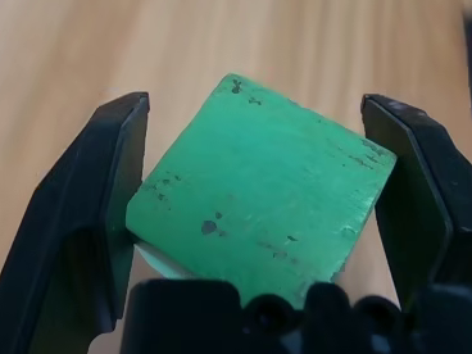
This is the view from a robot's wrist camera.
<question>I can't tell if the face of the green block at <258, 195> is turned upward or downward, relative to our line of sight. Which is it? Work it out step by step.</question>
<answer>Normal (right, down, forward): [-0.01, -0.42, -0.91]
Result: Upward</answer>
